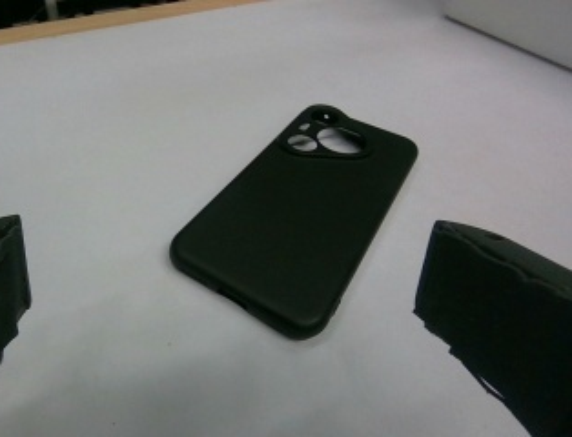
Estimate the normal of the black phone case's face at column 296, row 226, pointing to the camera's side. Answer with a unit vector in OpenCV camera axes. x=0.19, y=-0.69, z=-0.70
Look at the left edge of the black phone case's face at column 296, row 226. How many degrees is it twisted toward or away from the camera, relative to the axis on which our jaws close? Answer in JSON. {"direction": "toward", "degrees": 1}
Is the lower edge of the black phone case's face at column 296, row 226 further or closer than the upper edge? closer
